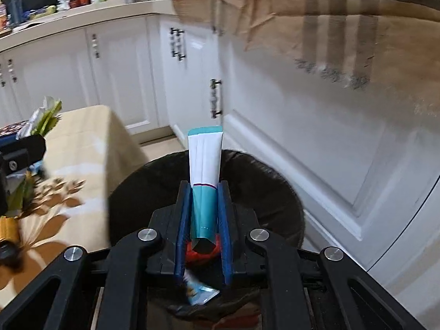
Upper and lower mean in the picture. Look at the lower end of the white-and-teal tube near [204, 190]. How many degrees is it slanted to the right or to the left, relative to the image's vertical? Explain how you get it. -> Ends: lower [204, 253]; upper [205, 126]
Result: 0 degrees.
